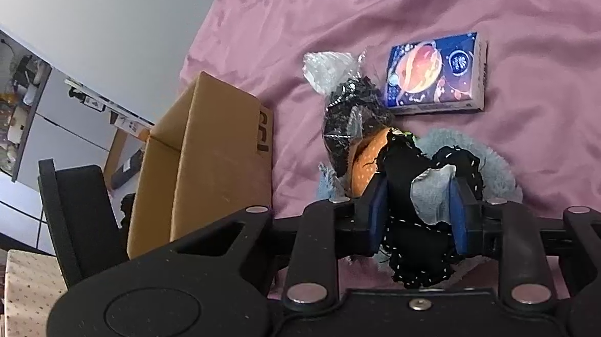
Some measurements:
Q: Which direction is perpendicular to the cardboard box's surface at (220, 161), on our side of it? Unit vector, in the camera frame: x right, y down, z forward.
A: x=0.59, y=-0.43, z=-0.69
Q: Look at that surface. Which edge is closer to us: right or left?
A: The left edge.
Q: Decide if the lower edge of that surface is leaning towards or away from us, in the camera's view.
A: Towards us.
